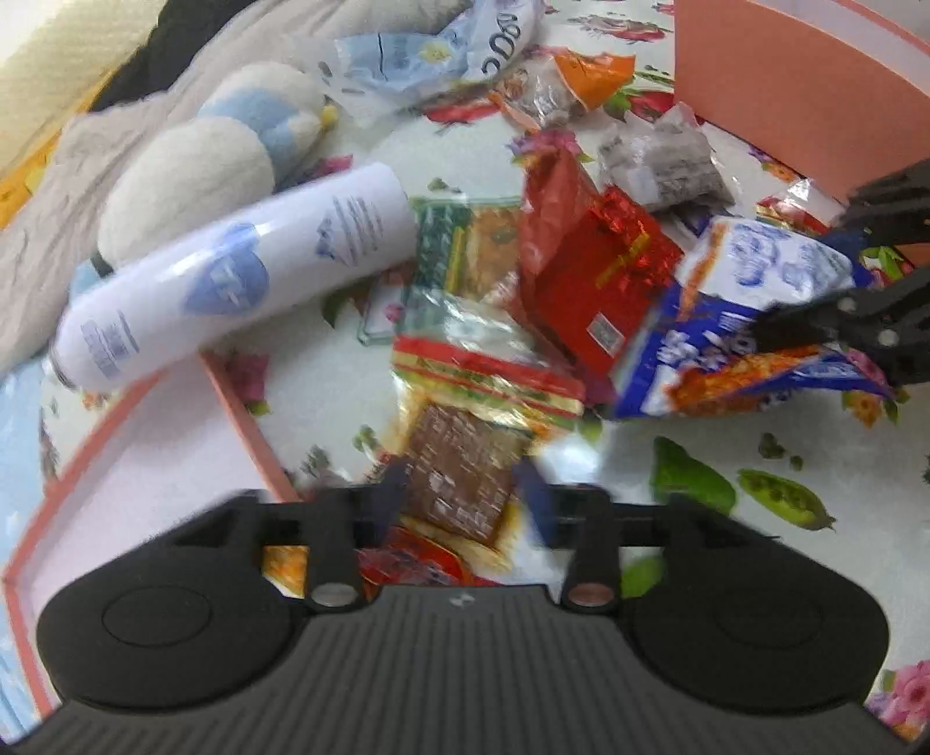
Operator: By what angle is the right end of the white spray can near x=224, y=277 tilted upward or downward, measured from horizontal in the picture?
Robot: Up by 26 degrees
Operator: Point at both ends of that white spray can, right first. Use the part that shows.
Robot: x=409, y=203 and x=55, y=374
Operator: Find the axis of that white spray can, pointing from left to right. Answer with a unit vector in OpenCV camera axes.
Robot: [0.87, -0.42, 0.27]
